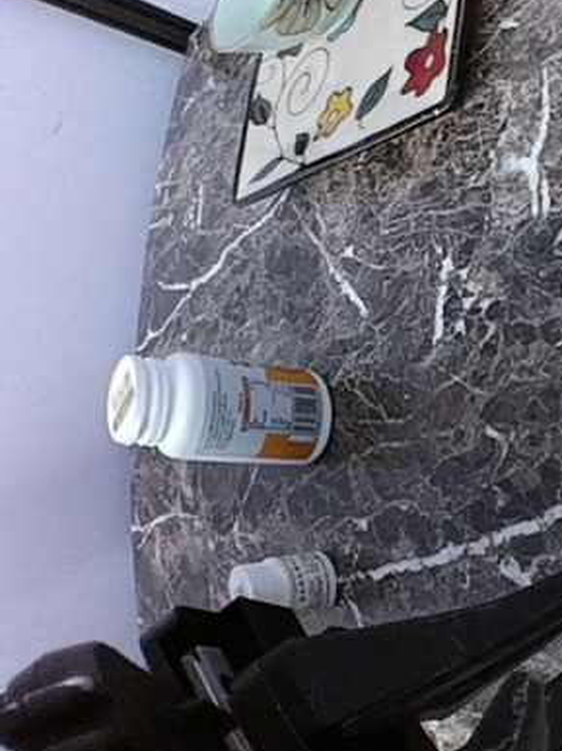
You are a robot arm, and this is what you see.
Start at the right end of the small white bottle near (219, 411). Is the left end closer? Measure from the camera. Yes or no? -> Yes.
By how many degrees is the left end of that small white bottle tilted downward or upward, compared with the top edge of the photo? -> Upward by 6 degrees.
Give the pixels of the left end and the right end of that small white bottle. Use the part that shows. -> (108, 399) and (331, 422)
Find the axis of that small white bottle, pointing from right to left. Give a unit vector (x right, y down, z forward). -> [-0.90, -0.12, -0.42]
